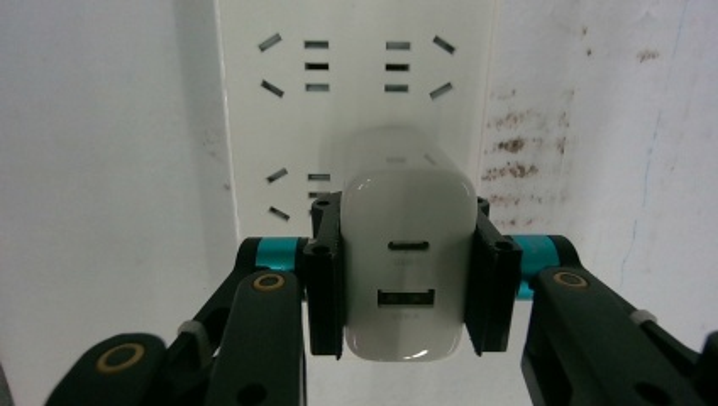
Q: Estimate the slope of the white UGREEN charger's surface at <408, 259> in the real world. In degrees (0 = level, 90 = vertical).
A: 1°.
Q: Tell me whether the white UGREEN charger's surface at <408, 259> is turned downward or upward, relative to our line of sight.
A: Down.
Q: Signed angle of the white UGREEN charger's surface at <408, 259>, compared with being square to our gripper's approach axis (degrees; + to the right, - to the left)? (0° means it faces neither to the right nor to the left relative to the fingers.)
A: 0
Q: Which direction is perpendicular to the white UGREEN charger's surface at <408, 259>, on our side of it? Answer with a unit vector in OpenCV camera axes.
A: [0.01, 0.29, -0.96]
